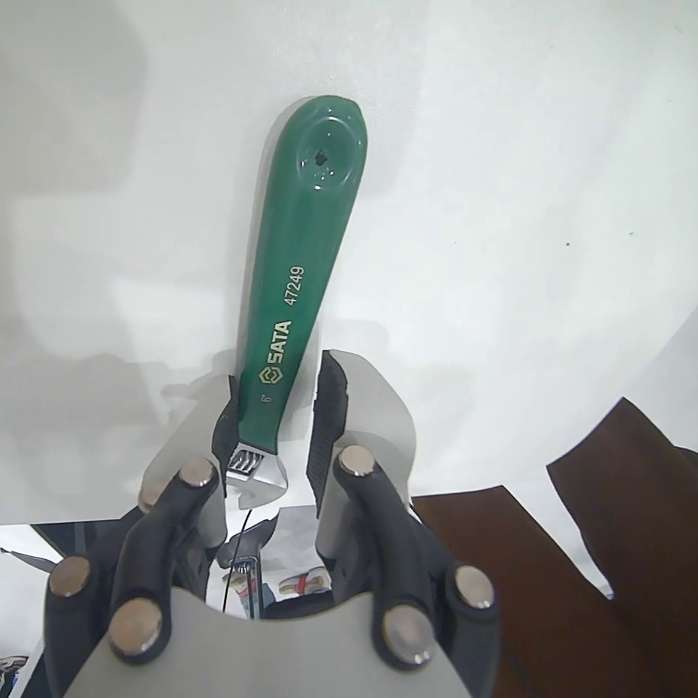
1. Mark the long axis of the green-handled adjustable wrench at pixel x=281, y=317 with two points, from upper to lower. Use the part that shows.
x=324, y=93 and x=243, y=508
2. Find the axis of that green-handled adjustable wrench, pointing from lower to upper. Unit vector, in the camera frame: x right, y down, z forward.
[0.28, -0.81, -0.52]
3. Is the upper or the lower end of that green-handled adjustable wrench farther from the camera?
The lower end.
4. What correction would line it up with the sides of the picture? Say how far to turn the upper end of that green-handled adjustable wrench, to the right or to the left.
Turn it to the left by 11°.
